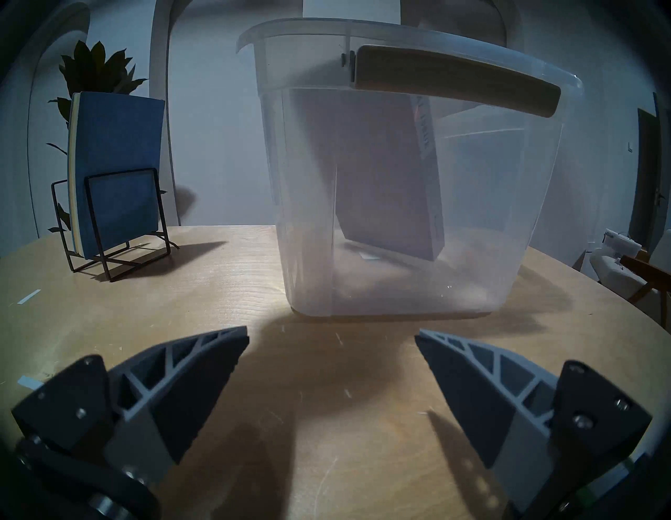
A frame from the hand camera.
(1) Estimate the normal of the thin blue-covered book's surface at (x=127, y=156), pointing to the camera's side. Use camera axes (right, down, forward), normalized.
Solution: (0.95, 0.30, -0.07)
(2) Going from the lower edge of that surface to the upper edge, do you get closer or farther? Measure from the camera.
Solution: Closer
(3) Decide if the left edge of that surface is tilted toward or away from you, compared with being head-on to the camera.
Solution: Toward me
